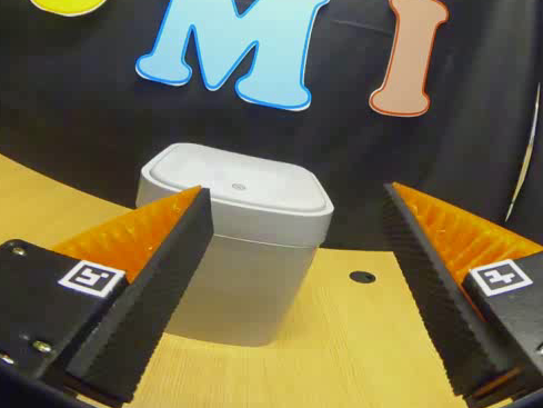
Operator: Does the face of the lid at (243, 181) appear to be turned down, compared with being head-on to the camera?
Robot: No
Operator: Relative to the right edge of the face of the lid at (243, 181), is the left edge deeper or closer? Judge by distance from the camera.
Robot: Closer
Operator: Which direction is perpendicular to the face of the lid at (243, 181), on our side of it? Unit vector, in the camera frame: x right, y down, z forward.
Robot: [0.23, -0.89, -0.40]
